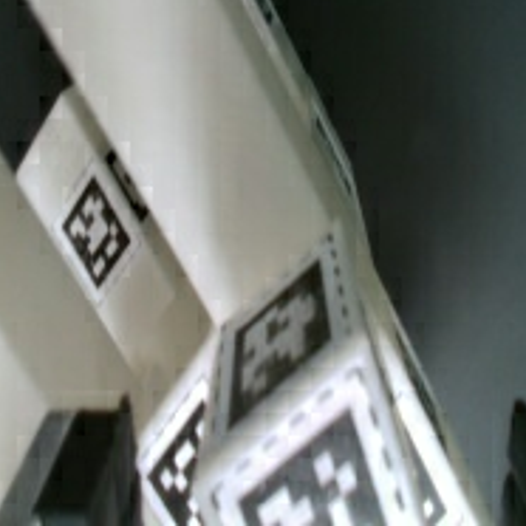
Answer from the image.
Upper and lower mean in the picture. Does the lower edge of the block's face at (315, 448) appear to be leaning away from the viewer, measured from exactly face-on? Yes
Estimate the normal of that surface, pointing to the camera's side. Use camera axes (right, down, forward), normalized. [-0.04, 0.35, -0.94]
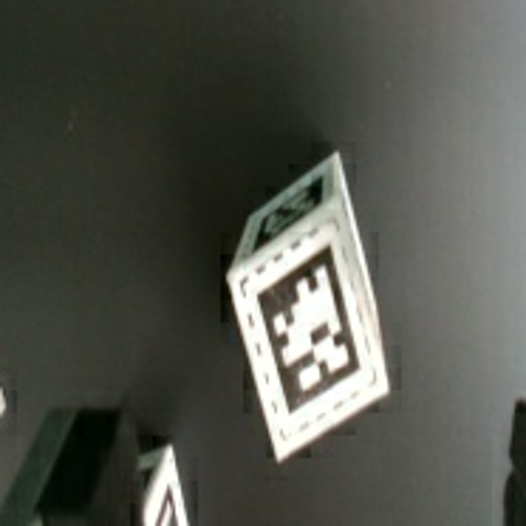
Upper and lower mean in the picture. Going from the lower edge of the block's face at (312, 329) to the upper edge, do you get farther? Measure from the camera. No
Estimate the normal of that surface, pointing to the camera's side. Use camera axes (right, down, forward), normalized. [-0.16, 0.32, -0.94]
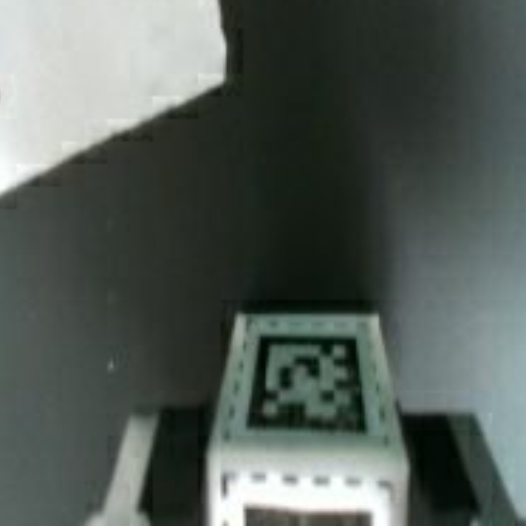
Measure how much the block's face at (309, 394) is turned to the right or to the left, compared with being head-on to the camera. 0 deg
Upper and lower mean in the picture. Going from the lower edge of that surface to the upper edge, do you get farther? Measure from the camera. Yes
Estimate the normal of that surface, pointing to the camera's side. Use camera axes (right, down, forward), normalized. [-0.04, -0.92, -0.39]
